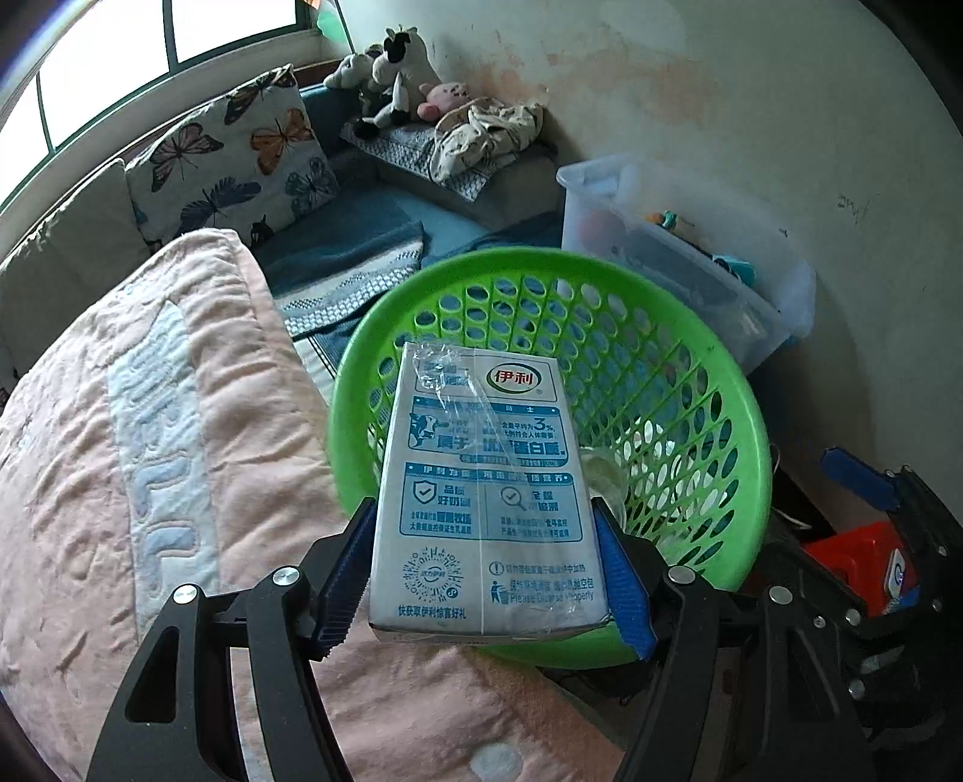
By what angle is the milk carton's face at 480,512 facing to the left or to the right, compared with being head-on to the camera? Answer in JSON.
{"direction": "right", "degrees": 11}

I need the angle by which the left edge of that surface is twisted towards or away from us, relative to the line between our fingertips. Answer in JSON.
{"direction": "towards", "degrees": 9}

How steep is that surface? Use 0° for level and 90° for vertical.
13°

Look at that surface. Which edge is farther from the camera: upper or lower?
upper

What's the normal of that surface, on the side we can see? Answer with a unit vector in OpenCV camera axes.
x=0.18, y=-0.68, z=-0.71

